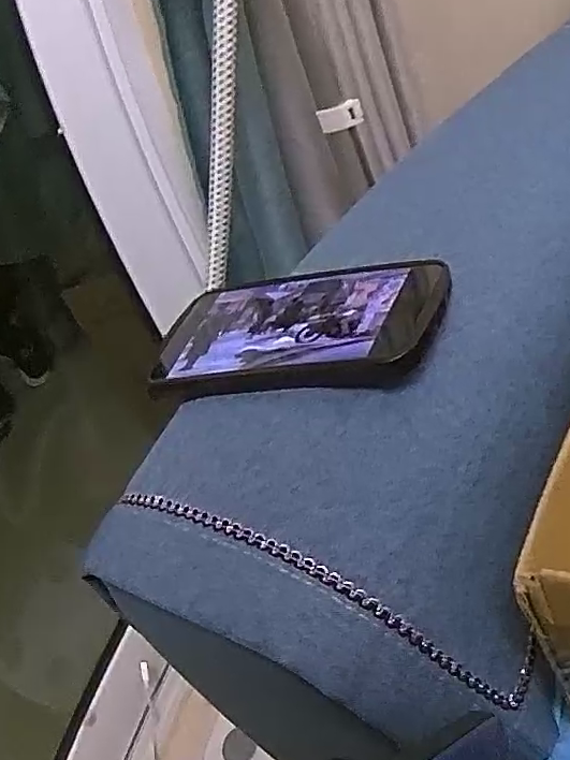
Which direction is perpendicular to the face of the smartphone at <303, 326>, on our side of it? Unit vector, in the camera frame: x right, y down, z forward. (-0.39, -0.73, -0.56)
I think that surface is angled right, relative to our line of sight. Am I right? No
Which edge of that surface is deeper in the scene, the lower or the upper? Upper
